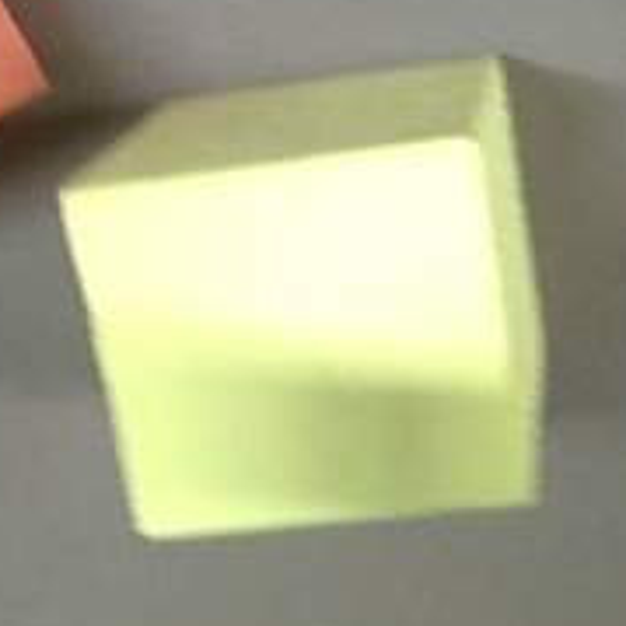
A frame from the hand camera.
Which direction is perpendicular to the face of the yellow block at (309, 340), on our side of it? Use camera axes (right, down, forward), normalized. [-0.18, 0.37, -0.91]
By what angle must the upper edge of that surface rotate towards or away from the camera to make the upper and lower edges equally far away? Turn it away from the camera by 23°
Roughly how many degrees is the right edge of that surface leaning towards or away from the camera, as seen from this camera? Towards by 12°
